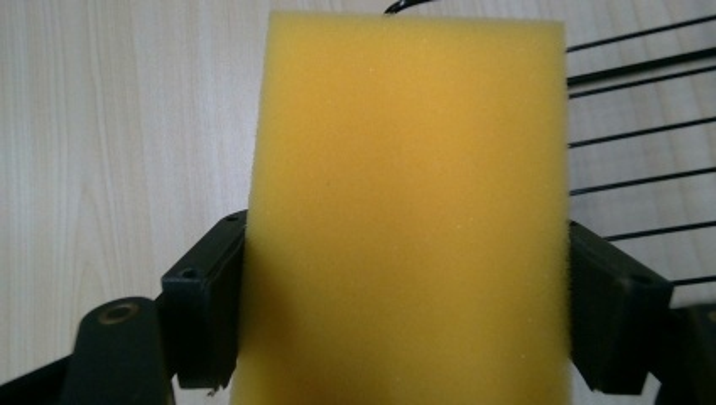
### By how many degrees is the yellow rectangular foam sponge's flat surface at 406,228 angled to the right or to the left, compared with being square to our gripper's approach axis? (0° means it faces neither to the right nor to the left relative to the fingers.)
Left by 2 degrees.

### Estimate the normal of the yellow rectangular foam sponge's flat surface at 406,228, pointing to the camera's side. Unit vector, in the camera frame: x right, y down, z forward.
(-0.02, -0.10, -0.99)

